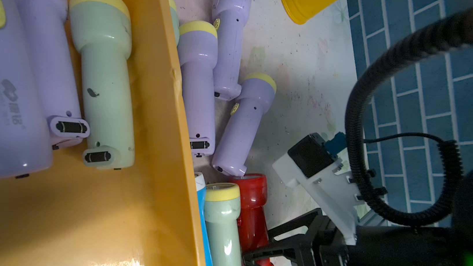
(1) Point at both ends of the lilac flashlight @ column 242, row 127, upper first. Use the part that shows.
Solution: column 265, row 74 and column 222, row 173
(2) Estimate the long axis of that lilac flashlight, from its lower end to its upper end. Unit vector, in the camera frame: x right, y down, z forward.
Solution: [0.37, -0.82, 0.43]
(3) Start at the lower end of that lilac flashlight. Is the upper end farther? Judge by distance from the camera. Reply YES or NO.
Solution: YES
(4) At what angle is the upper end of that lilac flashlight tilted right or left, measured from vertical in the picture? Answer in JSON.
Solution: {"direction": "right", "degrees": 24}
